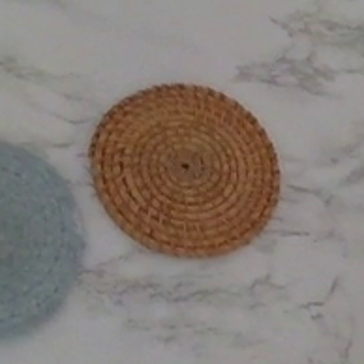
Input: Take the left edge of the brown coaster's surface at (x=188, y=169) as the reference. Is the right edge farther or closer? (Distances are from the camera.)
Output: farther
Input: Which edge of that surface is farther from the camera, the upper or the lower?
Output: upper
